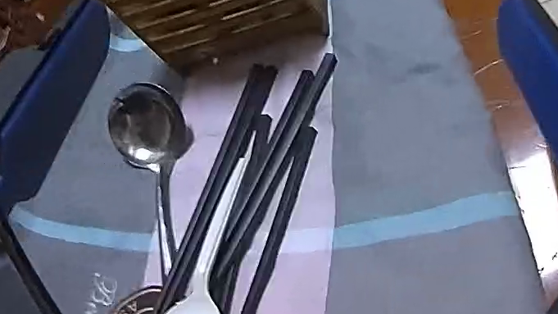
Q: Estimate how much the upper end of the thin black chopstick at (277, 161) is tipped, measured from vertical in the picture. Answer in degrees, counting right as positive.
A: 26
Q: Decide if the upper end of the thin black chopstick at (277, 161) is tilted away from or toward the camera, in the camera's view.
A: away
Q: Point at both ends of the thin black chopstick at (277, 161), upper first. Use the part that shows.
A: (328, 52) and (223, 266)
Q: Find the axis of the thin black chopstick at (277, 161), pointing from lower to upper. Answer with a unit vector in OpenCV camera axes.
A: [0.40, -0.87, 0.28]
